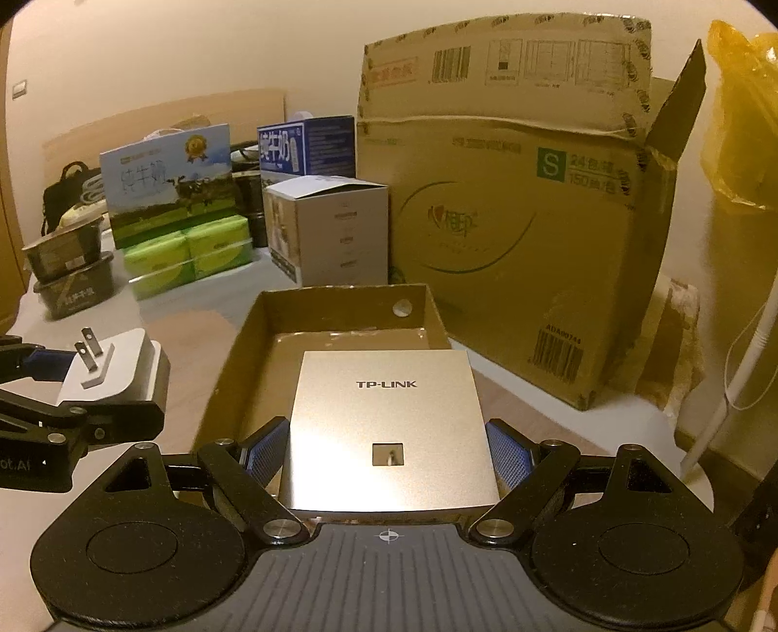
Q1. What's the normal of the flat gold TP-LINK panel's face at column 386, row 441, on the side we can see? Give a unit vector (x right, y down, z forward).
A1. [0.00, -0.78, -0.62]

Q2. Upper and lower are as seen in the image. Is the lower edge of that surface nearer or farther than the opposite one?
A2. nearer

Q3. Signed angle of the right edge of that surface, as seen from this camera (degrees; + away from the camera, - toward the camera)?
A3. 0

